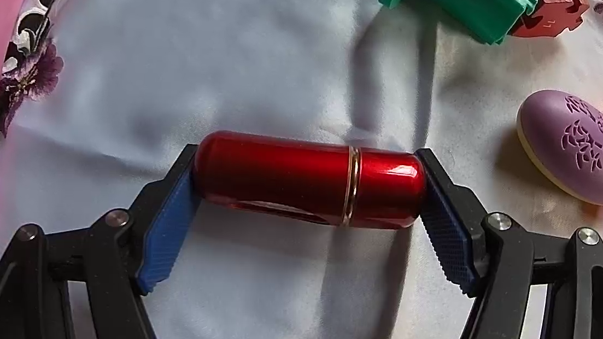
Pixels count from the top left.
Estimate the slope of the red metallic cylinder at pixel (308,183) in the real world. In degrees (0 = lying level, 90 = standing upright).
2 degrees

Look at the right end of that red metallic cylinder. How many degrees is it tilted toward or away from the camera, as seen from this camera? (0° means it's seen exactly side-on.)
1 degree toward

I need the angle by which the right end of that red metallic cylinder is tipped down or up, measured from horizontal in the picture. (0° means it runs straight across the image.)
10 degrees down

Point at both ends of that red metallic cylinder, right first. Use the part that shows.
(423,197) and (194,158)

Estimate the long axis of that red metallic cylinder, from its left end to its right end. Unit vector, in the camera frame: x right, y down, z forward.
(0.98, 0.17, -0.05)

